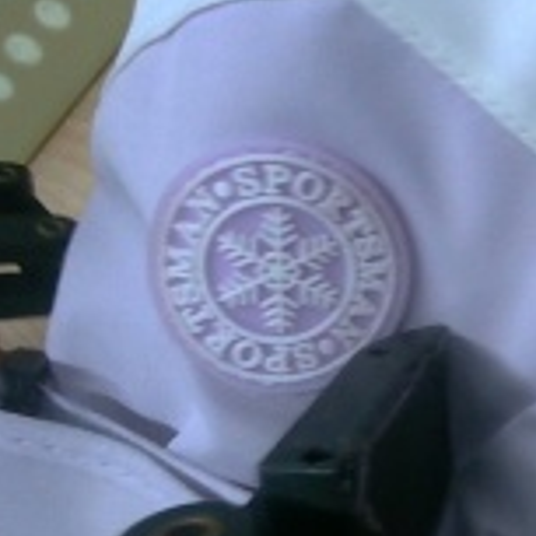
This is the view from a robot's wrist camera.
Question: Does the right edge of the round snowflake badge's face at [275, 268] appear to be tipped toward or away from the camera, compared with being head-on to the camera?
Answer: Toward the camera

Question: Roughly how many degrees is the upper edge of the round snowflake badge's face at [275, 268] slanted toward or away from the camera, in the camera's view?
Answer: 1° away from the camera

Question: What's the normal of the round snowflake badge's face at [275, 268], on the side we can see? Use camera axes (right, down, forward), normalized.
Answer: (-0.25, -0.01, -0.97)

